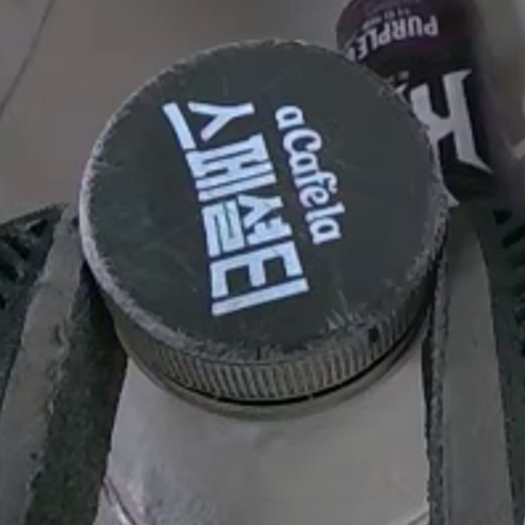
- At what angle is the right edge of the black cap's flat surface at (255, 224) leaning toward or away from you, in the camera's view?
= 6° toward me.
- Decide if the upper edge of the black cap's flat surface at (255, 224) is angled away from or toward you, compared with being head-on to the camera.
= Away from me.
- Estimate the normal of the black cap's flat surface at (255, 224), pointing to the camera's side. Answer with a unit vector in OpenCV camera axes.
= (-0.09, -0.43, -0.90)
